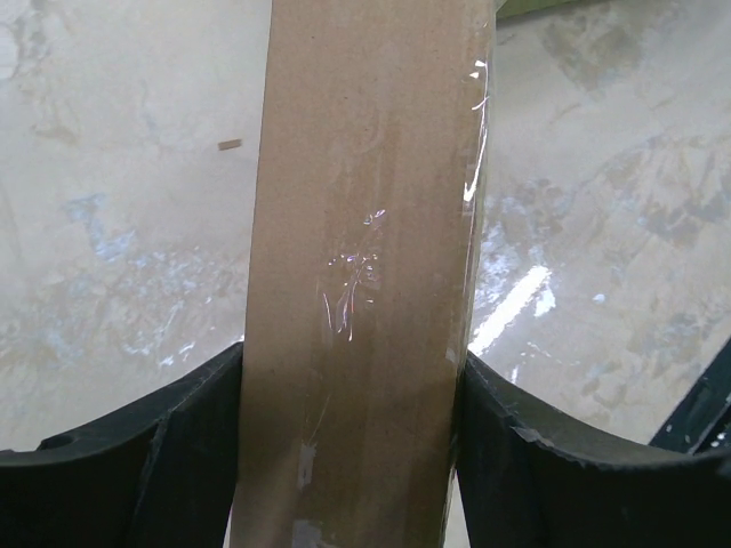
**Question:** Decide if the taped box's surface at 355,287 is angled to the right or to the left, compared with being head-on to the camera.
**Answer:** to the left

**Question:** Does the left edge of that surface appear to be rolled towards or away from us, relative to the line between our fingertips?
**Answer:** away from us

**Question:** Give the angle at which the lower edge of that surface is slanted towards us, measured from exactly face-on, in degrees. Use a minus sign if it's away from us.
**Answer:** -2

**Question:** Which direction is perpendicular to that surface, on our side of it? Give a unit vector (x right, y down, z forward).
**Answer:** (-0.15, 0.01, -0.99)

